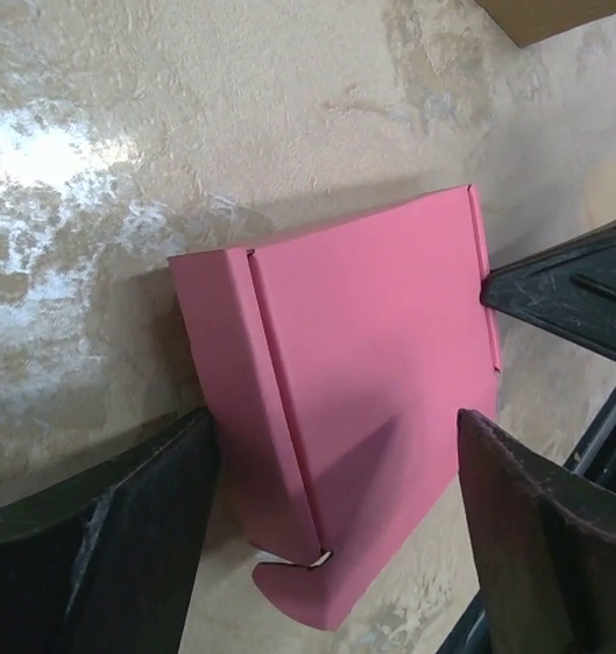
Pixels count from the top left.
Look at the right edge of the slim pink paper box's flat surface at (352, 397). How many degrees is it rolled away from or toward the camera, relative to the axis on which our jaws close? 52 degrees away.
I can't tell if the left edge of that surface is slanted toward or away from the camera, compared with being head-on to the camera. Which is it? Toward.
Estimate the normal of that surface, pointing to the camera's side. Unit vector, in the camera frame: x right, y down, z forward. (0.72, -0.02, -0.69)
